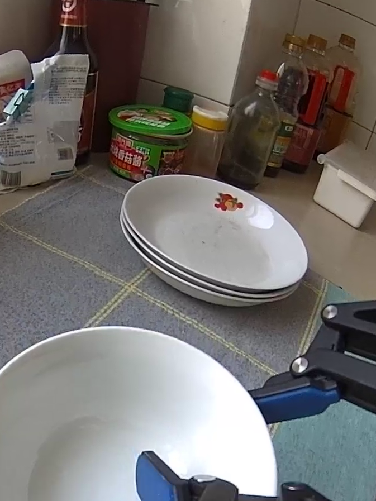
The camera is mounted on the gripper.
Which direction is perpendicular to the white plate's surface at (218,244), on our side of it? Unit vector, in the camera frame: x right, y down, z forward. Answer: (0.28, -0.74, -0.60)
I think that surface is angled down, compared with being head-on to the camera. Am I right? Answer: No.
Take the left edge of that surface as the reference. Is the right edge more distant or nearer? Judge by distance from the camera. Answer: More distant.
